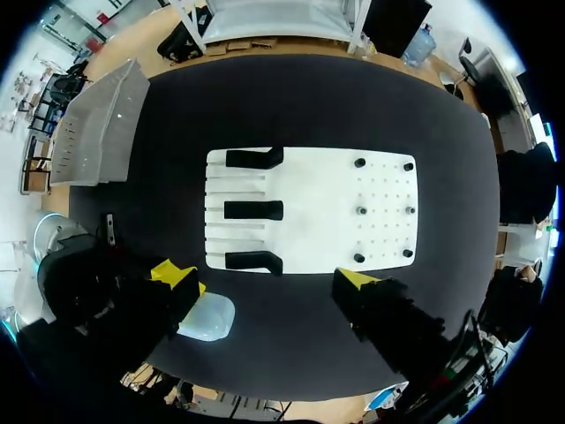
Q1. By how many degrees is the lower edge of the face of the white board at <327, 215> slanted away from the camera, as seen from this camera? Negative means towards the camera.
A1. 2

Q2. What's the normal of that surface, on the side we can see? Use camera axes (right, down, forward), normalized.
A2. [-0.03, 0.01, -1.00]

